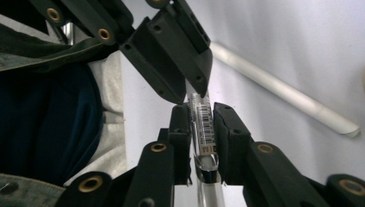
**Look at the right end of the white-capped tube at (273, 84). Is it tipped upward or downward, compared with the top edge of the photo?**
Down.

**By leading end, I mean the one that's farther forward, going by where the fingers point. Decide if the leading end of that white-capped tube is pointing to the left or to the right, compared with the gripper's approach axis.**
Left.

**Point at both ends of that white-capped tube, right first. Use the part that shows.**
(356, 134) and (209, 45)

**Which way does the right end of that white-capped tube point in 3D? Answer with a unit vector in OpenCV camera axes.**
(0.72, 0.58, -0.37)

